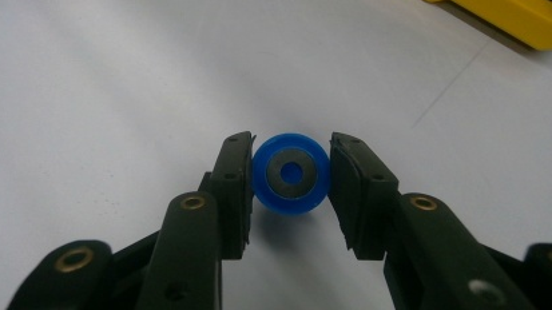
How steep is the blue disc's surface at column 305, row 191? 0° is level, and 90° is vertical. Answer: 18 degrees
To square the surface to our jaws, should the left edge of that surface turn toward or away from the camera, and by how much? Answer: 0 degrees
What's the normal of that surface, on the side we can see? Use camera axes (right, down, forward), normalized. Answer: (0.04, -0.13, -0.99)
